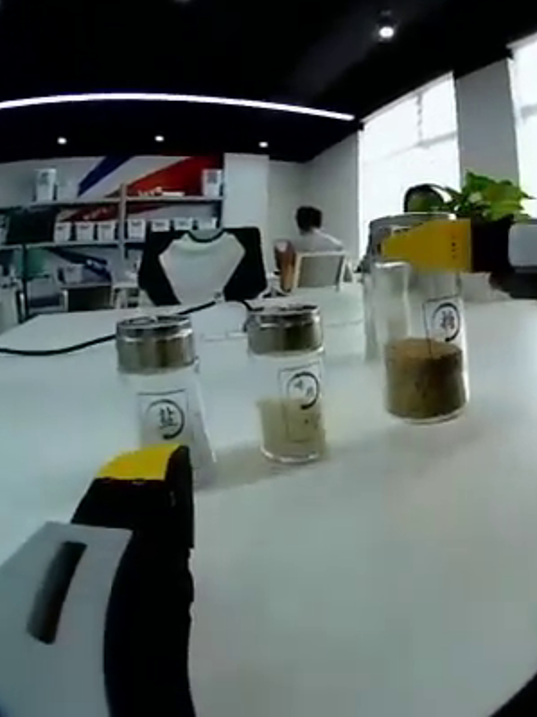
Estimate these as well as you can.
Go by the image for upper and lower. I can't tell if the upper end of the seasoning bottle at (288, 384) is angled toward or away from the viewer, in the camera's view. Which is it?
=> Toward.
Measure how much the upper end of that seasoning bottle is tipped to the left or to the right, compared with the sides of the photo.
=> 5 deg left.
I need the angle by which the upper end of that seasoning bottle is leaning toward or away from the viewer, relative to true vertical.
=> 3 deg away.
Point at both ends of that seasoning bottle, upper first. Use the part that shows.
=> (284, 305) and (297, 463)
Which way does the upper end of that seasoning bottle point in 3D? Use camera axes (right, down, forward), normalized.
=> (-0.06, -0.98, -0.19)
